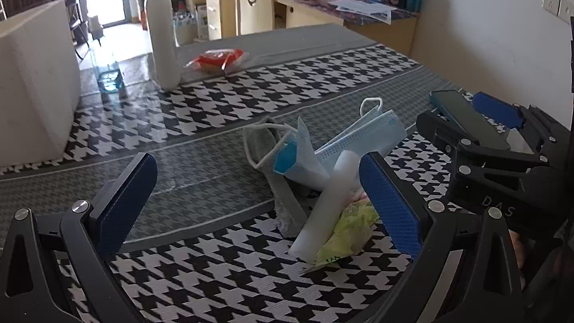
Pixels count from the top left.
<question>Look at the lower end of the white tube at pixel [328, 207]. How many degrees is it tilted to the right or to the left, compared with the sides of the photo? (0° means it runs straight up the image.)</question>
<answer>27 degrees left</answer>
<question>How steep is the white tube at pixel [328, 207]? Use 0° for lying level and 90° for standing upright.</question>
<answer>0 degrees</answer>
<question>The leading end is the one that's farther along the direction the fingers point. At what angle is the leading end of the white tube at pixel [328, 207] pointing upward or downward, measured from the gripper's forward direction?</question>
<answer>16 degrees up</answer>
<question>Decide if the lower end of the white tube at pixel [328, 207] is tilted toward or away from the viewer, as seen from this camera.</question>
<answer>toward</answer>
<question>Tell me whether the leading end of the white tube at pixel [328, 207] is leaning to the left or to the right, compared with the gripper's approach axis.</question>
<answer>right</answer>
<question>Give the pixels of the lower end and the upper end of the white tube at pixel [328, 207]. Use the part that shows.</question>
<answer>[299, 259] and [354, 152]</answer>
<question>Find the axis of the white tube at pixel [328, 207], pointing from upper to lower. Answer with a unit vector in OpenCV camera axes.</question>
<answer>(-0.46, 0.64, -0.61)</answer>
